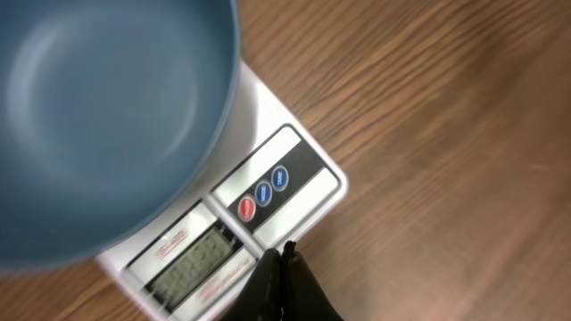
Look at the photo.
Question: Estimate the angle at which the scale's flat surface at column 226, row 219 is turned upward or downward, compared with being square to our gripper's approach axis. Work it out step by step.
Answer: Normal (right, down, forward): x=0.08, y=-0.01, z=-1.00
Fingers: x=0.01, y=-0.44, z=0.90
Result: Up by 26 degrees

